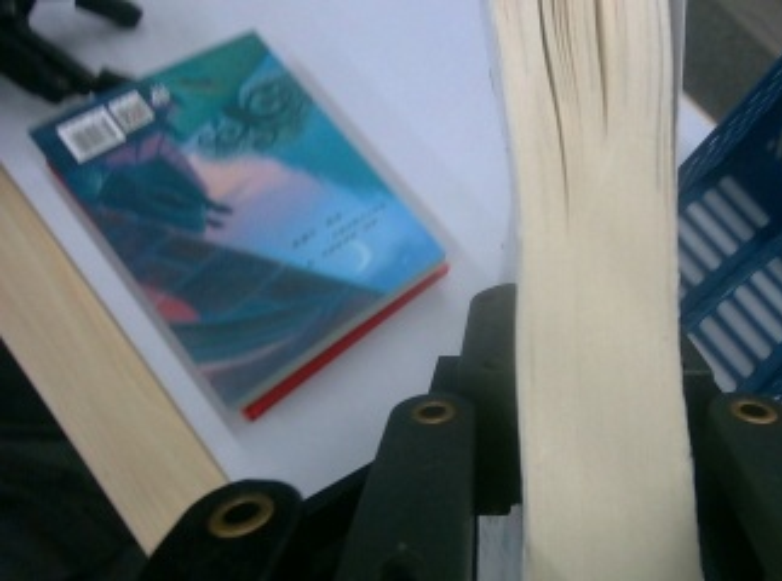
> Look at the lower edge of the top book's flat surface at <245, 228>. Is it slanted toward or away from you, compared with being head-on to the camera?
Toward me.
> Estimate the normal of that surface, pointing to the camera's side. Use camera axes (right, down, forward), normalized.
x=-0.06, y=-0.32, z=-0.94
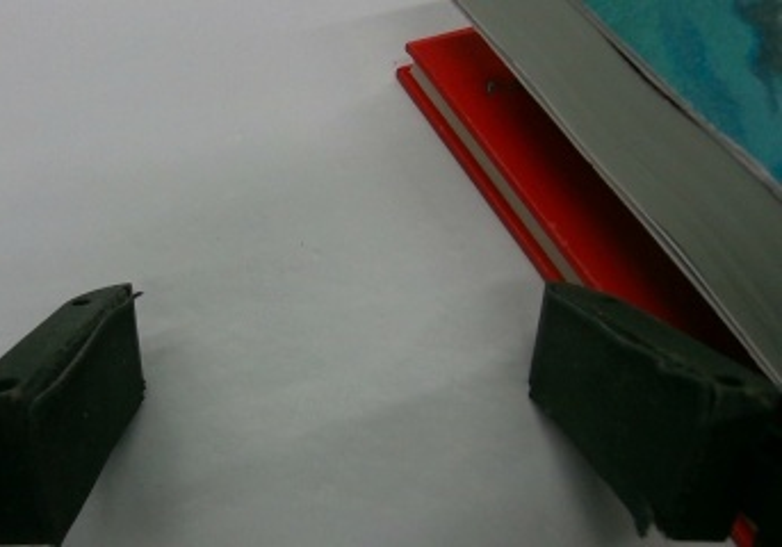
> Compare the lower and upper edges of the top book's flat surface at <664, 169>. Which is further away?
The lower edge.
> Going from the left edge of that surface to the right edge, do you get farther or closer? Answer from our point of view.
Closer.
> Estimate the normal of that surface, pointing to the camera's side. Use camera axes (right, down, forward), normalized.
x=-0.88, y=0.26, z=-0.40
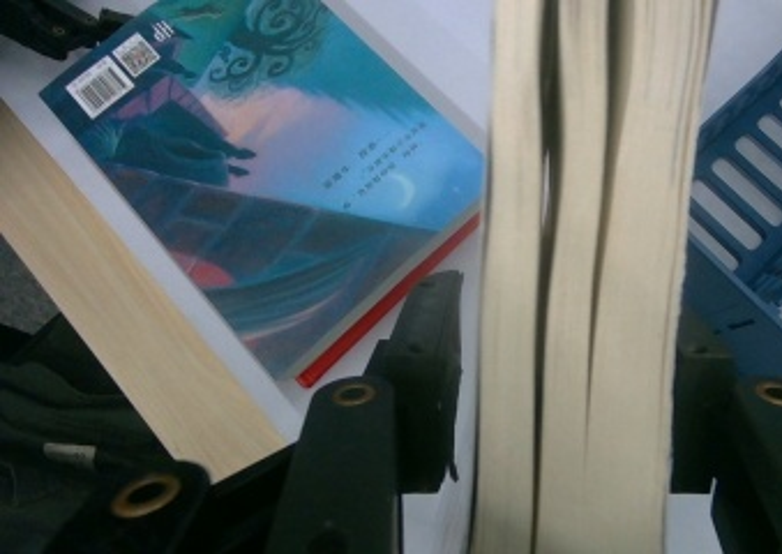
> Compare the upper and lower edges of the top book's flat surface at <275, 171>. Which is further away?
The upper edge.
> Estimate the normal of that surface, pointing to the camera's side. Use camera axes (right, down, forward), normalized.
x=-0.21, y=-0.21, z=-0.95
